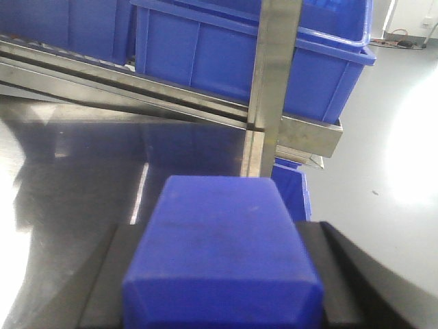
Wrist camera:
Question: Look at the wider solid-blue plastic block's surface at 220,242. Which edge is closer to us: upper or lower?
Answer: lower

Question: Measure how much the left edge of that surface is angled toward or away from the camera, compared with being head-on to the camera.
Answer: 1 deg away

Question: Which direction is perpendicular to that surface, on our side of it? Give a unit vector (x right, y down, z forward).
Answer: [-0.01, -0.92, -0.39]

